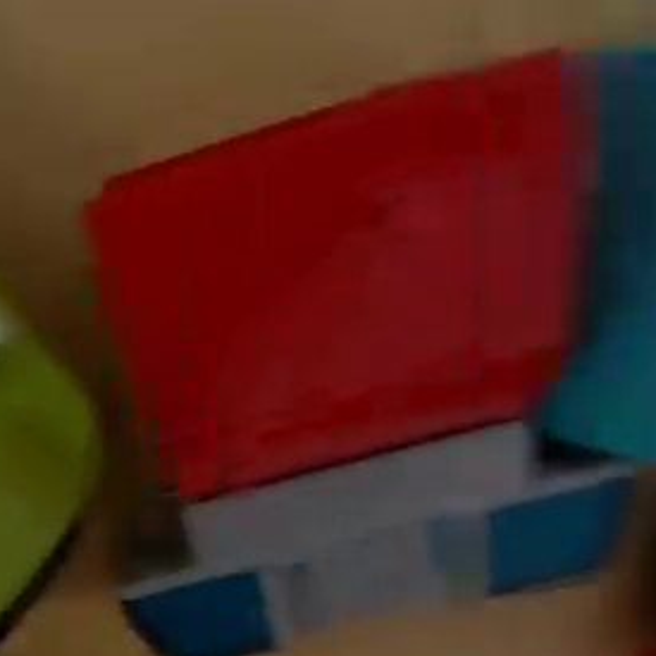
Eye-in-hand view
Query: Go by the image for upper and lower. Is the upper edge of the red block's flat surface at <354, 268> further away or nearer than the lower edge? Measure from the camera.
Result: nearer
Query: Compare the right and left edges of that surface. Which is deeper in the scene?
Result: the right edge
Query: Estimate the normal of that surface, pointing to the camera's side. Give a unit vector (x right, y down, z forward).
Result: [0.23, 0.33, -0.92]
